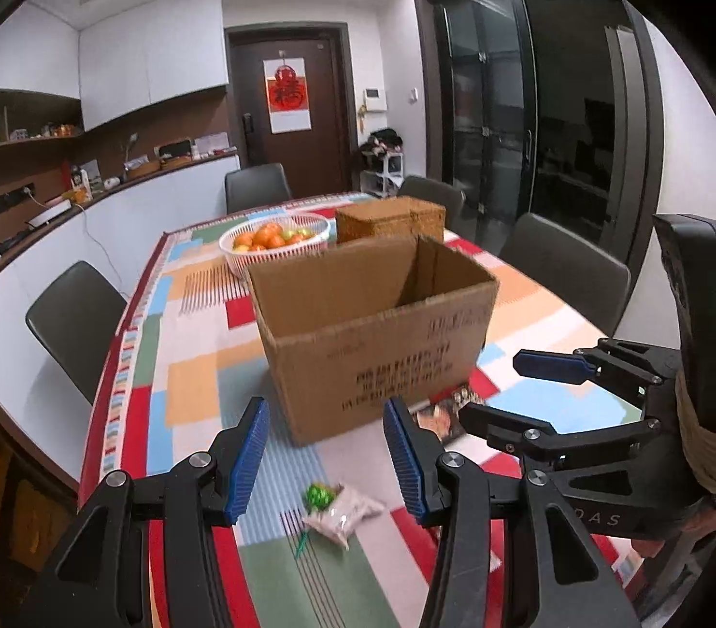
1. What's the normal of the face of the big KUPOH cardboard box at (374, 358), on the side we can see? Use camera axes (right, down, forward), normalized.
[0.40, 0.54, -0.74]
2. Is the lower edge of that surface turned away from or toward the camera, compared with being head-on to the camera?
away from the camera
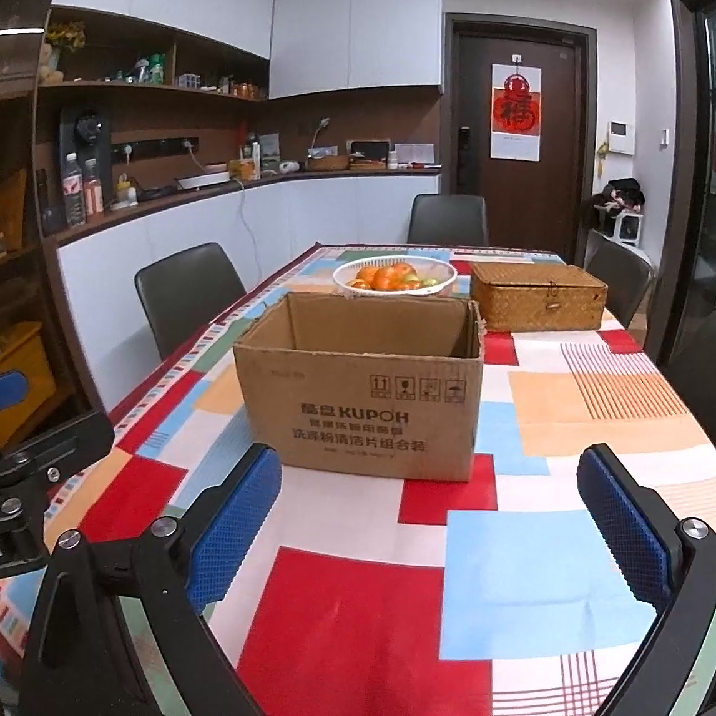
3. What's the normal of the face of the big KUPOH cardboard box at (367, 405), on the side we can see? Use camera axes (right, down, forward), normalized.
[-0.23, 0.51, -0.83]
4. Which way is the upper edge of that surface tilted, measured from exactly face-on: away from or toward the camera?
toward the camera
